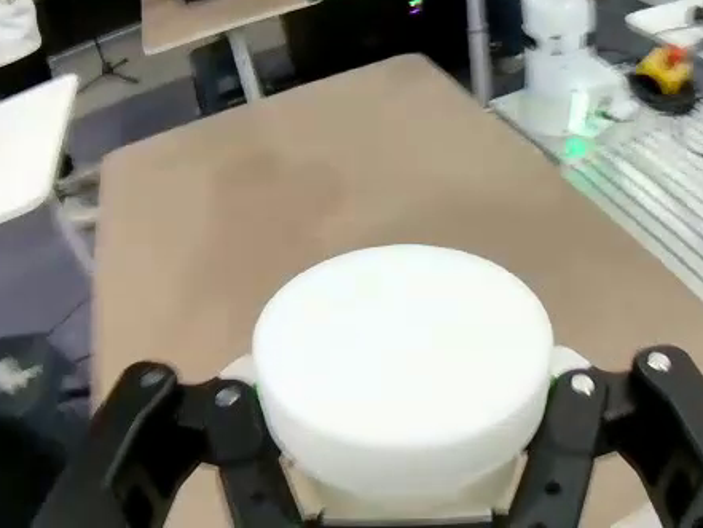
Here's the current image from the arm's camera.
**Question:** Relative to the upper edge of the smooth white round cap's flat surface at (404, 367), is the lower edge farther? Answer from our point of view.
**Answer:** nope

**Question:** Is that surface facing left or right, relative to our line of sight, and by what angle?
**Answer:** left by 6 deg

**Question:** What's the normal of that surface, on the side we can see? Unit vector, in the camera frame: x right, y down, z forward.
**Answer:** (-0.13, -0.77, -0.62)

